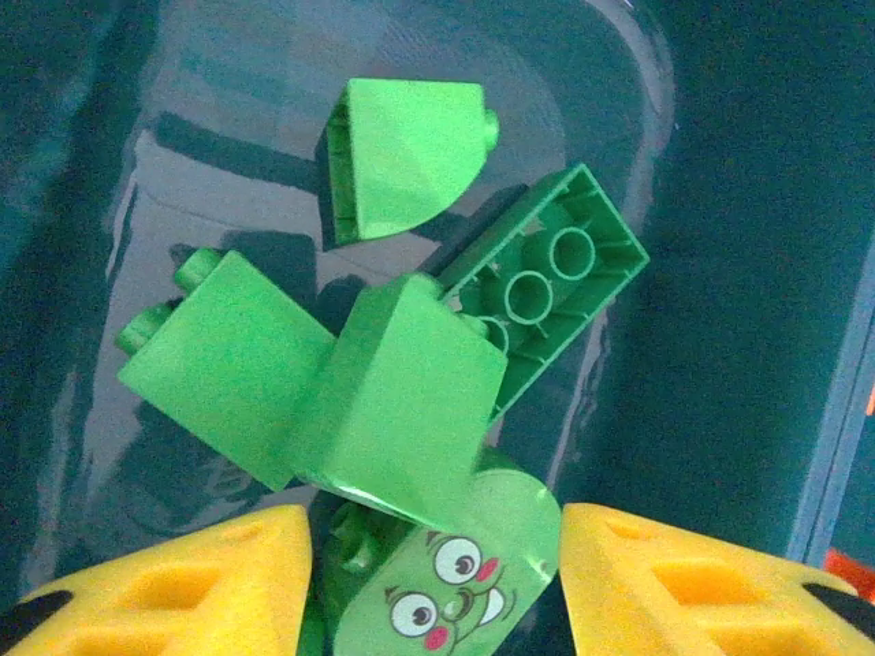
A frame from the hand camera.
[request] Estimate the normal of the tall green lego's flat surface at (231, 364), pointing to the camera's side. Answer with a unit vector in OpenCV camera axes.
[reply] (0.29, 0.11, -0.95)
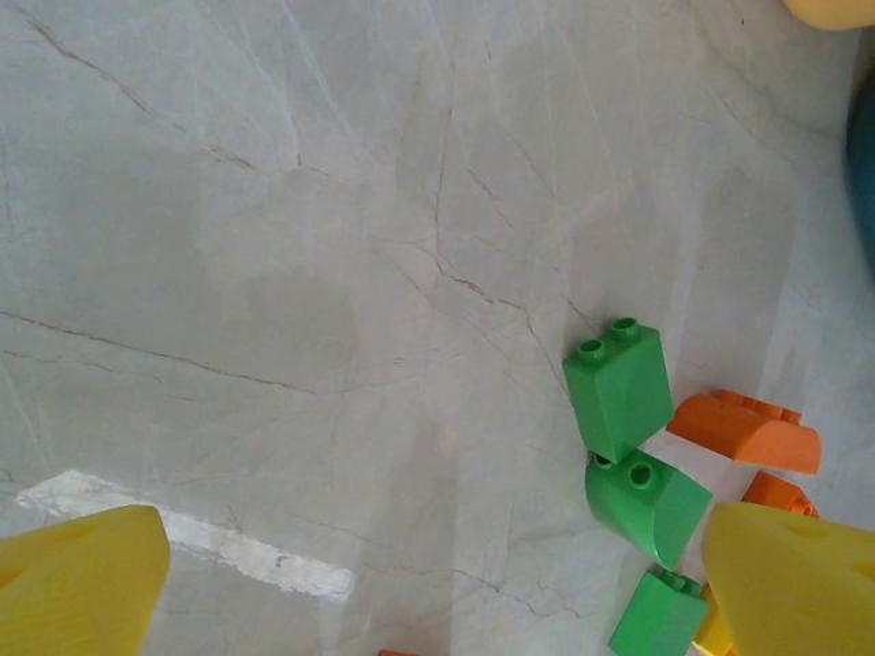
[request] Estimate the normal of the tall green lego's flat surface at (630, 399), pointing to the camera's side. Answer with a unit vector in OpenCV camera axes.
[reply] (0.47, 0.21, -0.85)
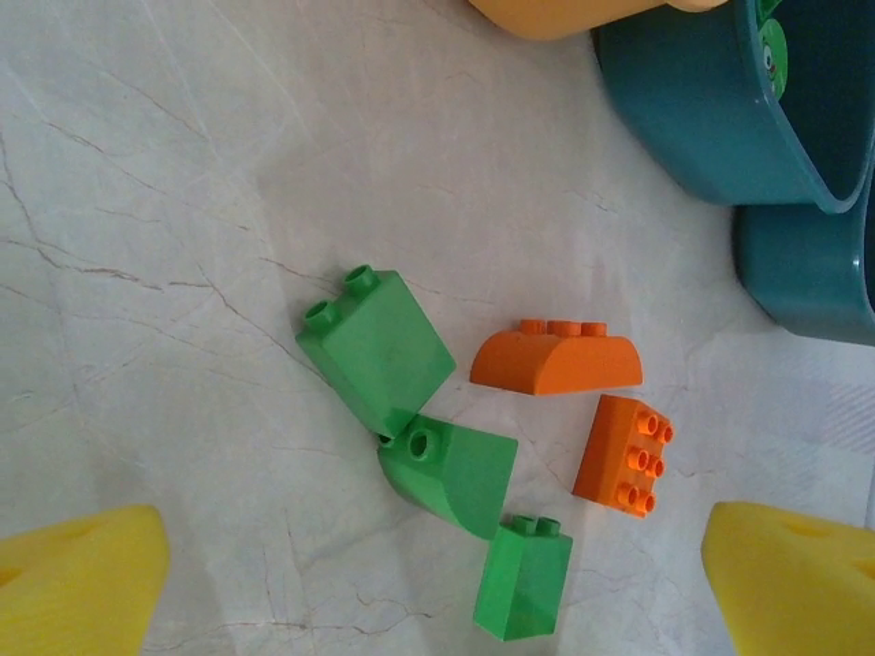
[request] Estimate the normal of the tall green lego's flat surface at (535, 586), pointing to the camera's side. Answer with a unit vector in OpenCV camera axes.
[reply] (0.59, 0.04, -0.81)
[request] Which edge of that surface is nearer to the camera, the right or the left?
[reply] Left.
